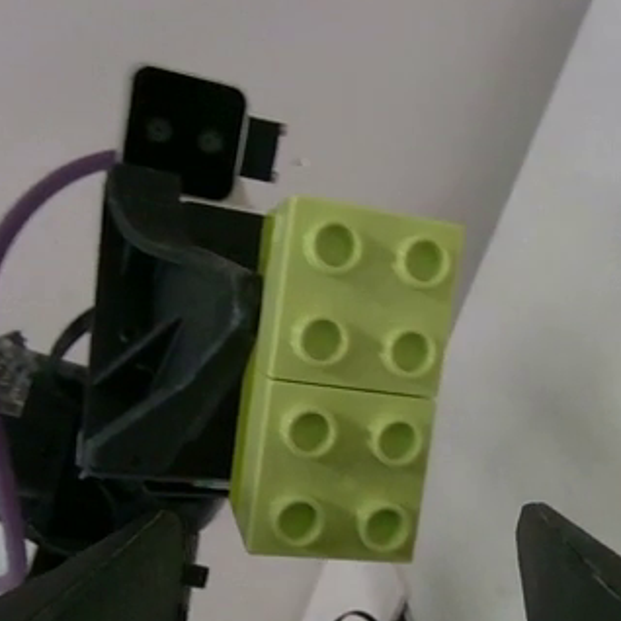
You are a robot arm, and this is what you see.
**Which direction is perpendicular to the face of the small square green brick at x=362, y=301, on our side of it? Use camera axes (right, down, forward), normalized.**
(0.06, 0.10, -0.99)

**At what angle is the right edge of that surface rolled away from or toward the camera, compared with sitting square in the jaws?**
8 degrees away

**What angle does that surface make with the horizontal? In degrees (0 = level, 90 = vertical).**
83 degrees

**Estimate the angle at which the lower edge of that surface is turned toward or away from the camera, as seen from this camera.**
5 degrees away

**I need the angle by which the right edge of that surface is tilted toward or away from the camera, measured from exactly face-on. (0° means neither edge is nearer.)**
7 degrees away

